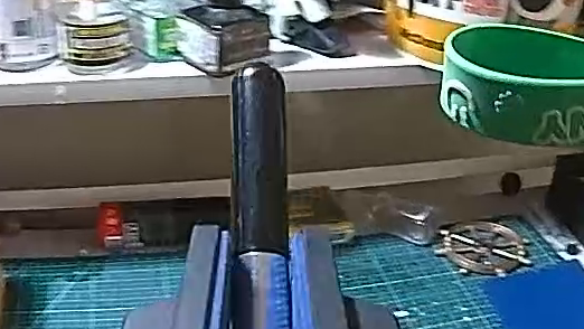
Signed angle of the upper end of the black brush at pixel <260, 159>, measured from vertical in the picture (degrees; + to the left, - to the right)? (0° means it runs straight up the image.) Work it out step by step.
Ends: upper <256, 64>; lower <263, 255>
Result: 2
